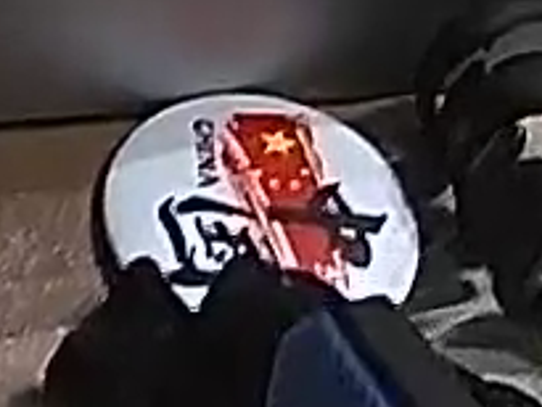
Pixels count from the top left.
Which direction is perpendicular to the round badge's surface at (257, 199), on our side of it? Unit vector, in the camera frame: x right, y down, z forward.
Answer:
[0.24, -0.64, -0.73]
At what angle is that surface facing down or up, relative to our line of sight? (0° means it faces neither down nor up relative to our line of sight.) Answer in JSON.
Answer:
{"direction": "up", "degrees": 41}
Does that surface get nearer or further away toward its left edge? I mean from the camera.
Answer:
nearer
